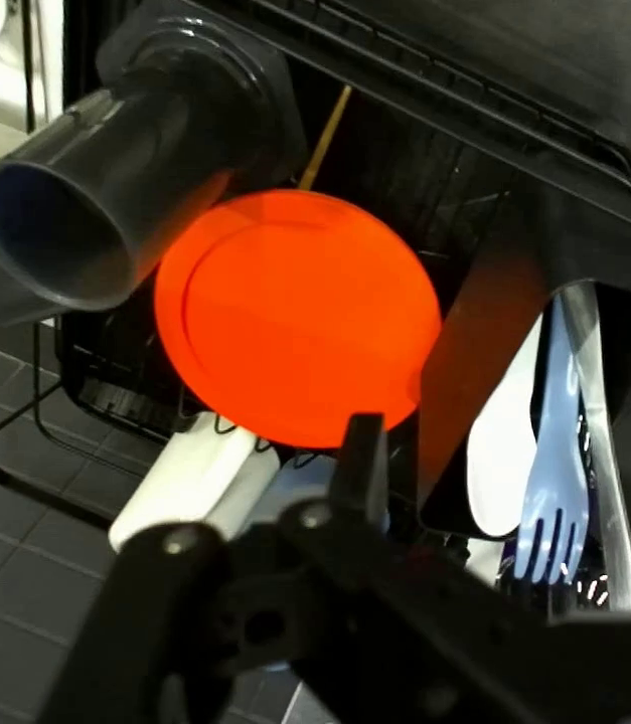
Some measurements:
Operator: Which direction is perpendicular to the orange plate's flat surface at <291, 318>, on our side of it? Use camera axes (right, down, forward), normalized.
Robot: [-0.18, 0.56, -0.81]
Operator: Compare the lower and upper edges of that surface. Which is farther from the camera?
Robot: the lower edge
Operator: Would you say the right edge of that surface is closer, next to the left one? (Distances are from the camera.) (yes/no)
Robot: yes
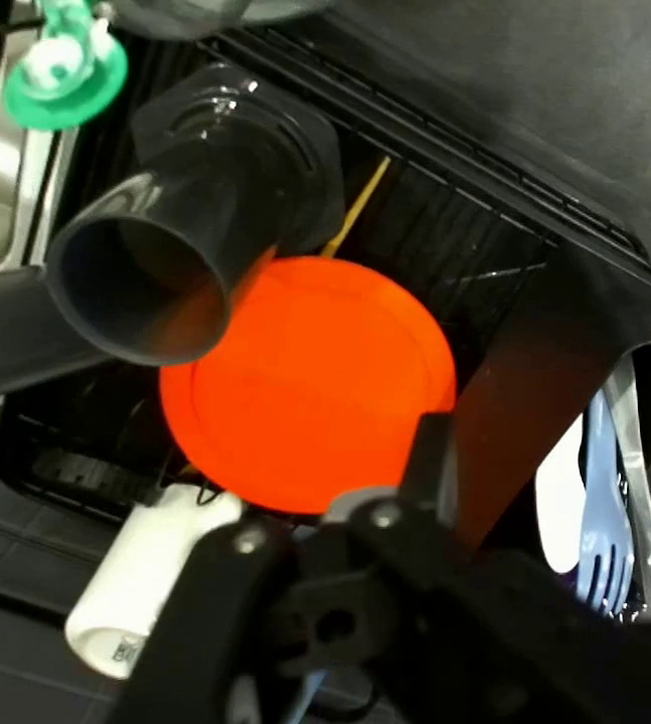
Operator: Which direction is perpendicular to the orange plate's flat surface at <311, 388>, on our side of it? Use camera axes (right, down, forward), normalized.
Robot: [-0.03, 0.48, -0.88]
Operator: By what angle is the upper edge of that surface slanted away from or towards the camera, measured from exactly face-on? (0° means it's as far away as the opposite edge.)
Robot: towards the camera by 31 deg
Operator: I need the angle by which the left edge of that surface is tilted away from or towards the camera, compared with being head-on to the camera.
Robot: away from the camera by 3 deg
